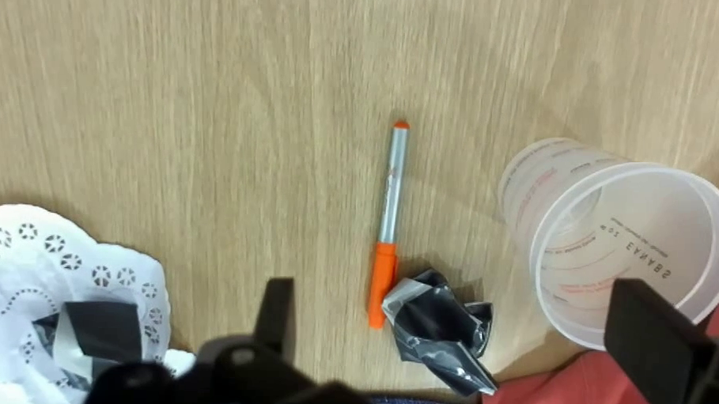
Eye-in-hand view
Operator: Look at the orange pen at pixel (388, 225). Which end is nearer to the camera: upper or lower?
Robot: Upper
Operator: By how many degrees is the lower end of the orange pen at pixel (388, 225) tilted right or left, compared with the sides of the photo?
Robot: 7° left
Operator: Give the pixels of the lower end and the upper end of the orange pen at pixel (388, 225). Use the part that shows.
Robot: (376, 328) and (401, 121)
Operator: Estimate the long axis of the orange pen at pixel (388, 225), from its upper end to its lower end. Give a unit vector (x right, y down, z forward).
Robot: [-0.09, 0.95, 0.29]
